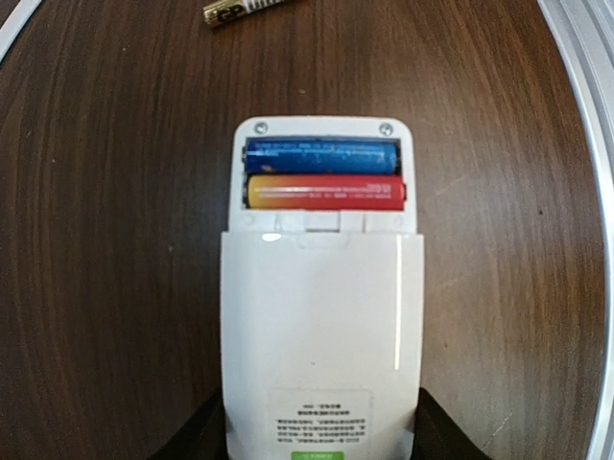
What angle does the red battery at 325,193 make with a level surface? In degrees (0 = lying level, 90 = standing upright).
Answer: 0°
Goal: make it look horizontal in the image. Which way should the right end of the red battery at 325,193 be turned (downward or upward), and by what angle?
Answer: 0°
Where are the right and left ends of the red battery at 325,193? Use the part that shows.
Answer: 404,194 and 247,194
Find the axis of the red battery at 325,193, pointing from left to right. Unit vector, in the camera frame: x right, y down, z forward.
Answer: [1.00, 0.00, -0.04]
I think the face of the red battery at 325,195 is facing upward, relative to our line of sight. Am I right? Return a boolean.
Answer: true
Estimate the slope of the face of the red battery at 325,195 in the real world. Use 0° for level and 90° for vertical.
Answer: 6°
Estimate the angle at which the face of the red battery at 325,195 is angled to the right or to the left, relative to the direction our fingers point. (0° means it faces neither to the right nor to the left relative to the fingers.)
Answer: 0°
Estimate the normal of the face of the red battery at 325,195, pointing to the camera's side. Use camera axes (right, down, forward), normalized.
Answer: [-0.04, -0.21, -0.98]
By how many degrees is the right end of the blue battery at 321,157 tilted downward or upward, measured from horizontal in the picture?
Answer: 1° downward
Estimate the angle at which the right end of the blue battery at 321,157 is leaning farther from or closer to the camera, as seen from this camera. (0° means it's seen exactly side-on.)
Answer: 0°
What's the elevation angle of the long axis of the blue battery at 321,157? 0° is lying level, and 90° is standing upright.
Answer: 0°
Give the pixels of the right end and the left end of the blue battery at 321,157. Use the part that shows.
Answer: 397,159 and 245,157
